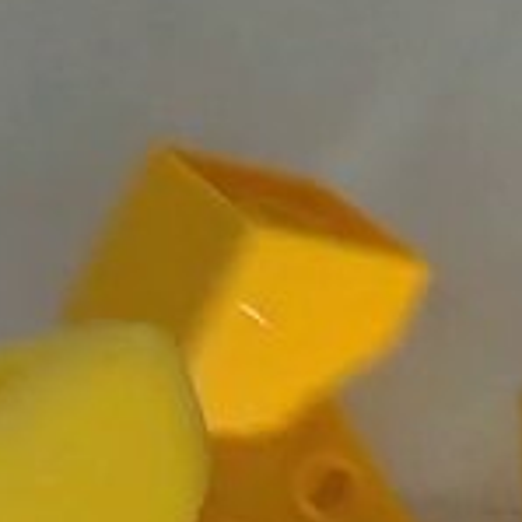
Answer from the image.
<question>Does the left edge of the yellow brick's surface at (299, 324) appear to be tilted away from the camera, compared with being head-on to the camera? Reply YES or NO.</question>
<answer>NO</answer>
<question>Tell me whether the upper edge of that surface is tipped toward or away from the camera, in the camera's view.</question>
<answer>Toward the camera.</answer>
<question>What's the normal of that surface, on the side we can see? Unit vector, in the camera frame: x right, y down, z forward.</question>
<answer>x=0.45, y=0.48, z=-0.75</answer>
